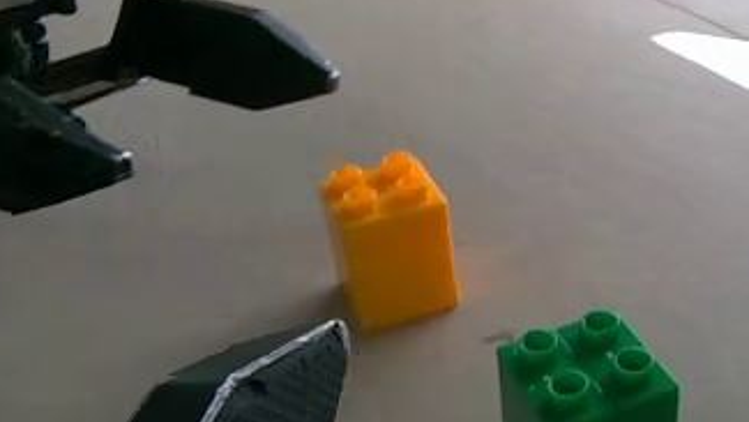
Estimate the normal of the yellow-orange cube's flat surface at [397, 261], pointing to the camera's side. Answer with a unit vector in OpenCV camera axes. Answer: [0.20, 0.48, -0.85]
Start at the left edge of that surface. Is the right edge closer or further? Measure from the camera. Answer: further
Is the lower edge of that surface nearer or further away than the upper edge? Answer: further away
